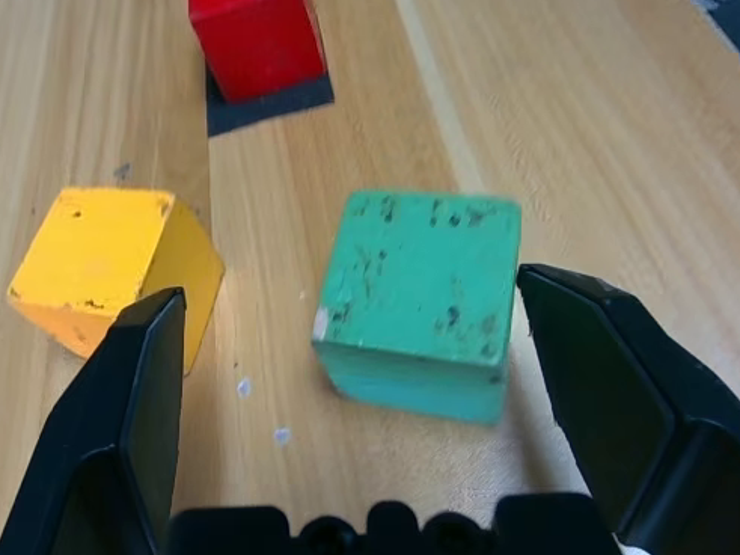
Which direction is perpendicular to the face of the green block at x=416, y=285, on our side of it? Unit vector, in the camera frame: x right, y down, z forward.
x=-0.13, y=-0.49, z=-0.86

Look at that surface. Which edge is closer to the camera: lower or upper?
Lower

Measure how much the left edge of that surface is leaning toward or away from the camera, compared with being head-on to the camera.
4° away

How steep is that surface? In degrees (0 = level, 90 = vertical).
1°

